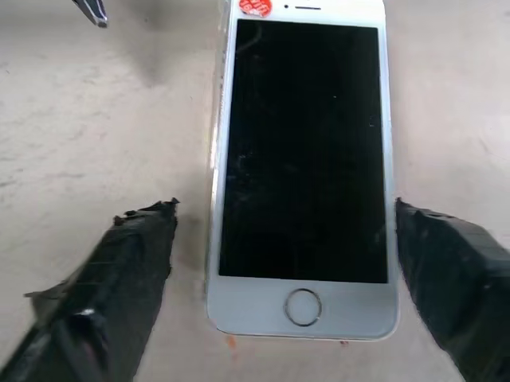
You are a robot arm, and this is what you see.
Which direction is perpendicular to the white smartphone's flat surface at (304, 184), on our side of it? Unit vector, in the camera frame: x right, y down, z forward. x=0.04, y=-0.21, z=-0.98
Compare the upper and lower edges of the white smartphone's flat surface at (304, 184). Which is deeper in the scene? The upper edge
